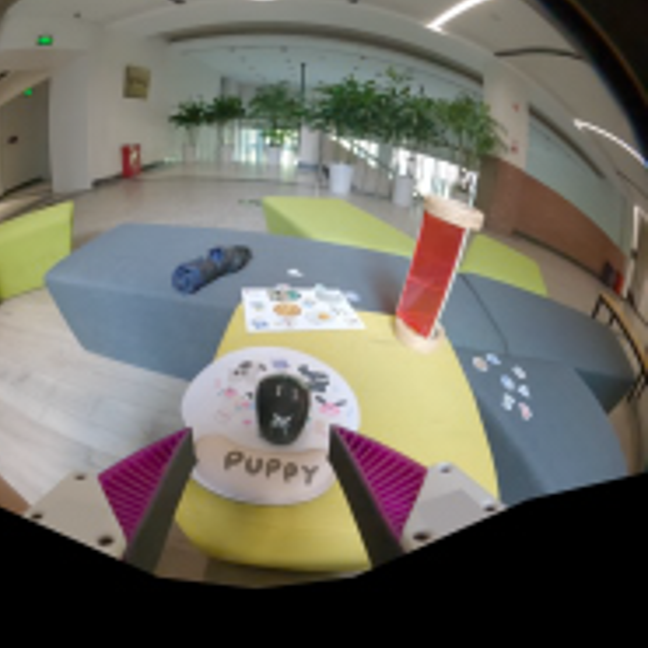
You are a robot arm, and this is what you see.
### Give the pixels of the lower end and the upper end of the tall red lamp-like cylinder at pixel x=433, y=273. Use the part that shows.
x=408, y=346 and x=450, y=199

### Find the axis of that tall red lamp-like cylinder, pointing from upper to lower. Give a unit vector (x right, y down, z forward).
x=-0.12, y=0.79, z=0.61

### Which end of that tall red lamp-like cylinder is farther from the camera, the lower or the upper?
the lower end

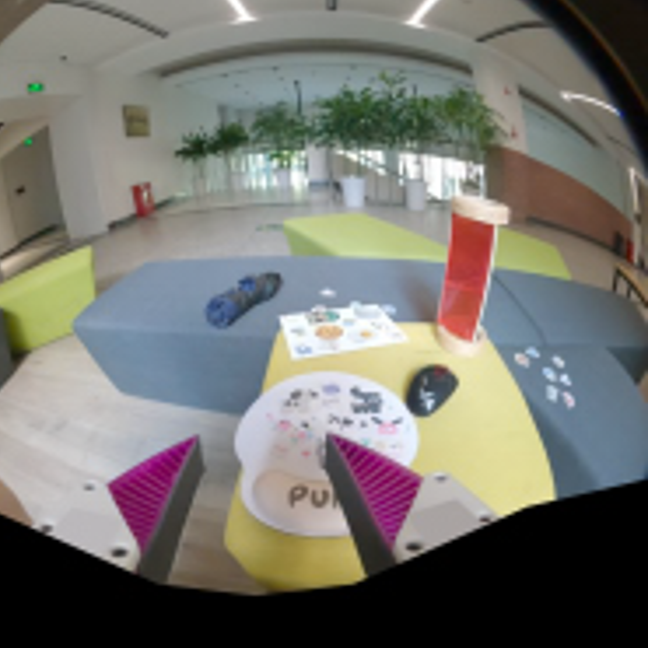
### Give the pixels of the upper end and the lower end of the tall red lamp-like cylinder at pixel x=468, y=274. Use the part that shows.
x=475, y=197 and x=452, y=351

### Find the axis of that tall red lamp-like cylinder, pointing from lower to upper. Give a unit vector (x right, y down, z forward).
x=-0.03, y=-0.83, z=-0.56

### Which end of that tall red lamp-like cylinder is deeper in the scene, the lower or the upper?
the lower end

